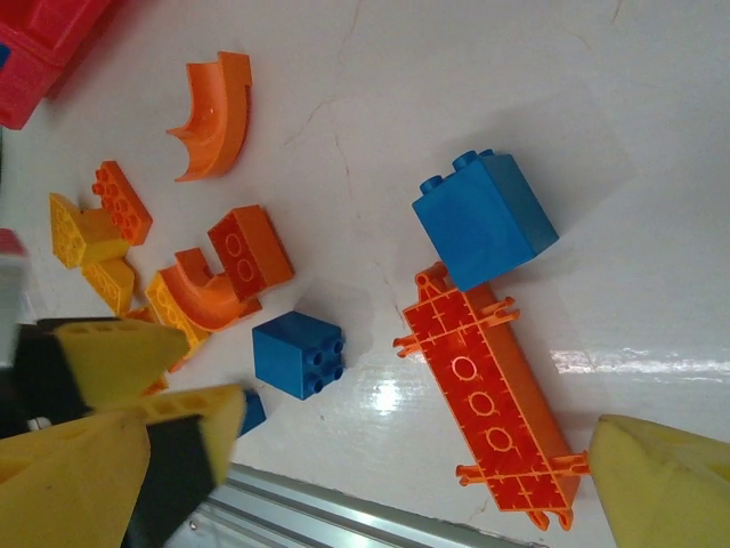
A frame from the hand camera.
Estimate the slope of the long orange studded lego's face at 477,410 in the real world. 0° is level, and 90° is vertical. 1 degree
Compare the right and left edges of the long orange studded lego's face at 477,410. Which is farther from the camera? the left edge
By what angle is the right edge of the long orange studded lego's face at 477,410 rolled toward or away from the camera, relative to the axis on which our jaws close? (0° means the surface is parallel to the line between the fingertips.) 37 degrees toward the camera
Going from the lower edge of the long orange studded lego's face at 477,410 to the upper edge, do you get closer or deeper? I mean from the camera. closer
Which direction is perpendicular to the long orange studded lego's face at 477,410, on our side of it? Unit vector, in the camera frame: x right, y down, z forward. [-0.60, 0.26, -0.76]
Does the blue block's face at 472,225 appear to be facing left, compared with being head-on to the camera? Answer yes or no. yes
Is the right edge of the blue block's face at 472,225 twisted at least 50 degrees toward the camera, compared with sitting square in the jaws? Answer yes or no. no
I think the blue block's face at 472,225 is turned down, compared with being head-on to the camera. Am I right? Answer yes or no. yes
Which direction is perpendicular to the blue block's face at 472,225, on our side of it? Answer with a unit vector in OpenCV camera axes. [-0.58, 0.25, -0.77]
